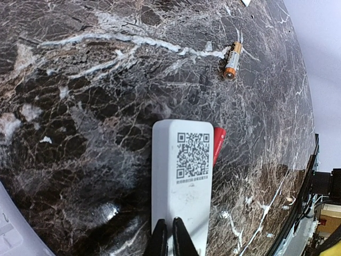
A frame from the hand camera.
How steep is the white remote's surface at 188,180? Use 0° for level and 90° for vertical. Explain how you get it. Normal (right, down, forward): x=0.58, y=-0.02, z=-0.82
Up: x=0.59, y=-0.02, z=-0.81
Result: 1 degree
